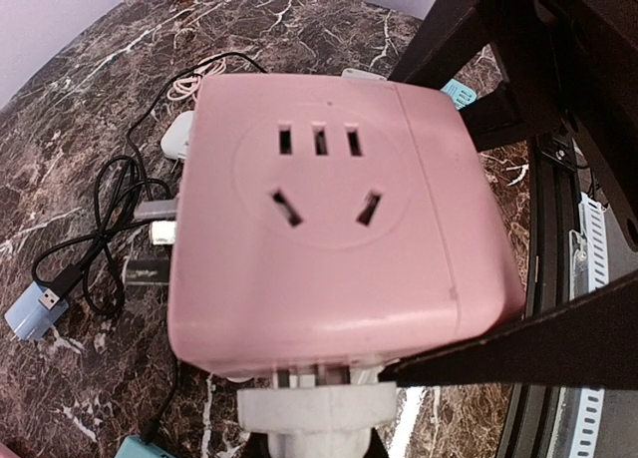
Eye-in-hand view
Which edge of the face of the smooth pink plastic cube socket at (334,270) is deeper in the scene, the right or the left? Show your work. Normal (right, down, forward): [0.13, -0.45, -0.88]
Result: Right.
